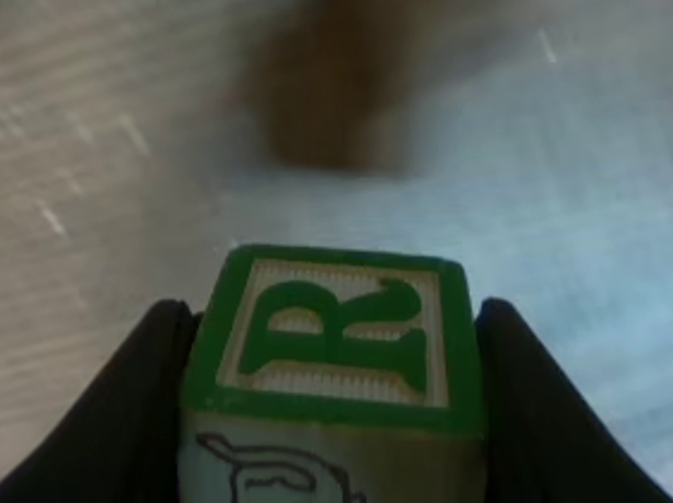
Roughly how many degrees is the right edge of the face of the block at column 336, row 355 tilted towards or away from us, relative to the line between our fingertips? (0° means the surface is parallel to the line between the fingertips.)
1 deg away from us

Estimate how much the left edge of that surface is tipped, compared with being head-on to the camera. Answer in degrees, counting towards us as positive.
3

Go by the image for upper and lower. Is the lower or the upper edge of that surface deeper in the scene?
the upper edge

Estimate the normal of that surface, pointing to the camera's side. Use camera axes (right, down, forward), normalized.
[0.04, -0.76, -0.65]

